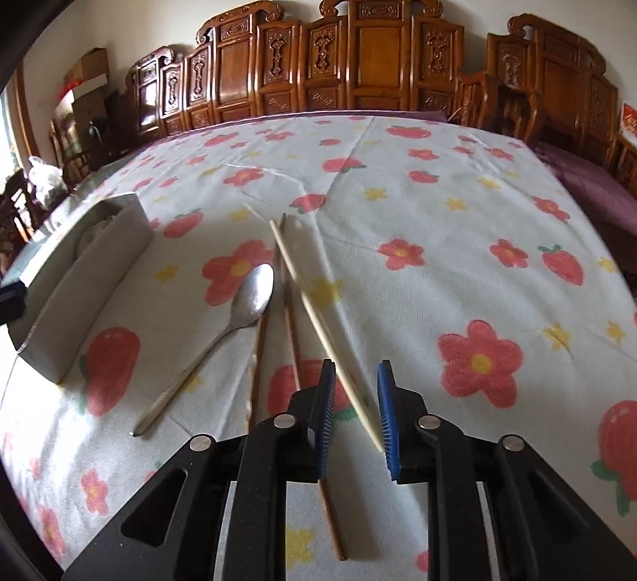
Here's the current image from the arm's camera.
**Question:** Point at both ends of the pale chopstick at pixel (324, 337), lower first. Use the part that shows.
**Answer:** (383, 451) and (271, 219)

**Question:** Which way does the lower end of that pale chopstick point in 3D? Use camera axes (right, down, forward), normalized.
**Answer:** [0.35, 0.68, -0.64]

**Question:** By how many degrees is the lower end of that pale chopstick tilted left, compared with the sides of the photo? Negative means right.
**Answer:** -26

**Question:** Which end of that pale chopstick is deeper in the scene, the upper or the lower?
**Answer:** The upper end

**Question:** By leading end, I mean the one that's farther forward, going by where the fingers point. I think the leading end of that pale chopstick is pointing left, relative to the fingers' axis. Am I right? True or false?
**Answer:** True

